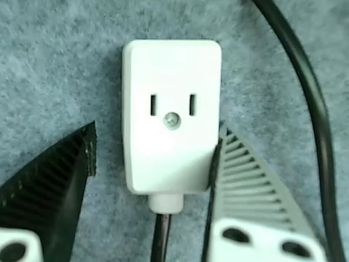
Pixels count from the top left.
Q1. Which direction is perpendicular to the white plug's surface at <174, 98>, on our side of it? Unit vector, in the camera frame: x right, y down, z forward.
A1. [0.07, 0.24, -0.97]

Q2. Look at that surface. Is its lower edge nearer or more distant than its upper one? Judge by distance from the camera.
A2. More distant

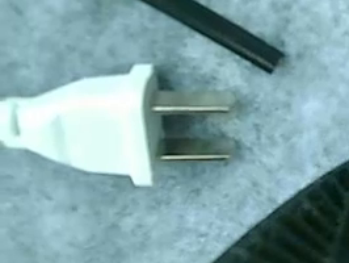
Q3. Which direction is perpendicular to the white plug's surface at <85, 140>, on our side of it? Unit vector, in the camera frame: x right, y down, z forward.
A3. [-0.29, 0.55, -0.79]

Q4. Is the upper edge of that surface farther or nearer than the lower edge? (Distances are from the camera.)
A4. Nearer

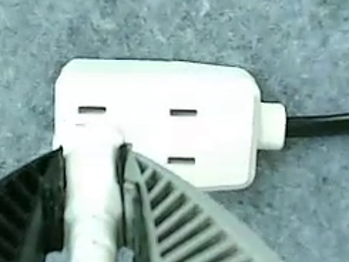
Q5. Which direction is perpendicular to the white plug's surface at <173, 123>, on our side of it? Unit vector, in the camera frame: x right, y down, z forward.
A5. [0.18, 0.21, -0.96]

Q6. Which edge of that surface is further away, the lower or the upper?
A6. Lower

